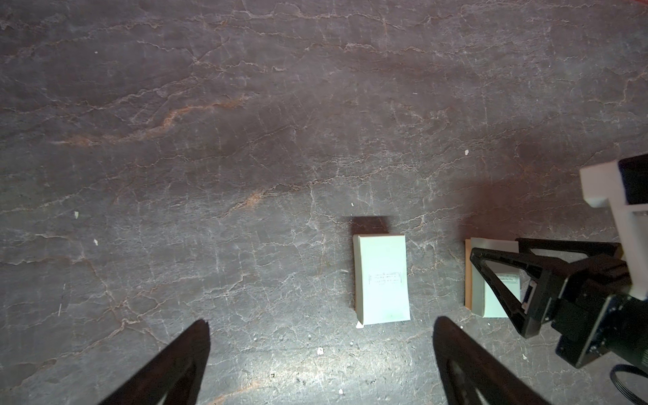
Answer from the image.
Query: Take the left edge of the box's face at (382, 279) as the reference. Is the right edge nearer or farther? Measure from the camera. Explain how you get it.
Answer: Normal (right, down, forward): (0.20, -0.10, -0.98)
Result: farther
